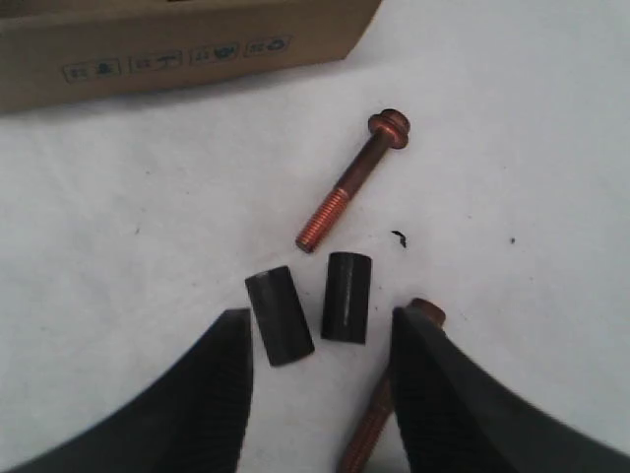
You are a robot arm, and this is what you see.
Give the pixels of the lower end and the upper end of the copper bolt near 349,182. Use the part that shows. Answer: 300,249 and 401,113
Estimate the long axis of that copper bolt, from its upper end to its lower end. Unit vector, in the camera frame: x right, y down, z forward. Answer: (-0.56, 0.77, -0.31)
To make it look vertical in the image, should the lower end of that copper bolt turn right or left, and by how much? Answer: turn it 36° right
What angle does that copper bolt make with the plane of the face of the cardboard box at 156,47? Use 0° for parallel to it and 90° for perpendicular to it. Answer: 35°
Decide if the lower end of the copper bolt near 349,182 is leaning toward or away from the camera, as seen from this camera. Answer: toward the camera
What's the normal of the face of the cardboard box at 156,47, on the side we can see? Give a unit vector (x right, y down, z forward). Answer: (0.31, 0.95, -0.09)
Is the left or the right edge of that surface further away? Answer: the right edge
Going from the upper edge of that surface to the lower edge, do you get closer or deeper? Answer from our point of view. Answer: deeper
